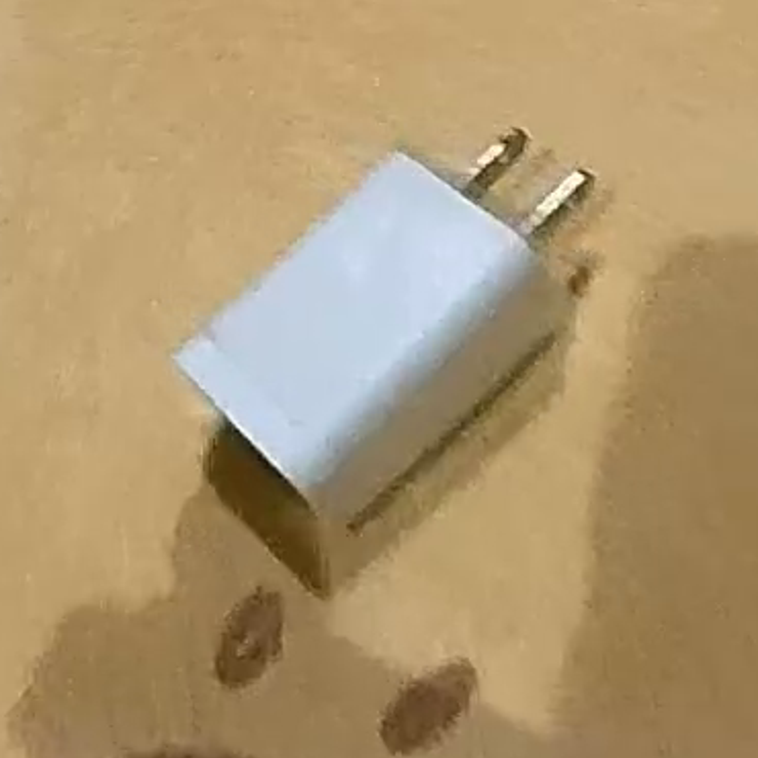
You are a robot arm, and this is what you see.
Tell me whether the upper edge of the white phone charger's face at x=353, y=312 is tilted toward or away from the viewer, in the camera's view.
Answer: Away.
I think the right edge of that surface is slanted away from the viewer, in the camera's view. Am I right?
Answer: No.
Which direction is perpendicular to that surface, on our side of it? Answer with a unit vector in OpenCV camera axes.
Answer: [-0.27, -0.43, -0.86]
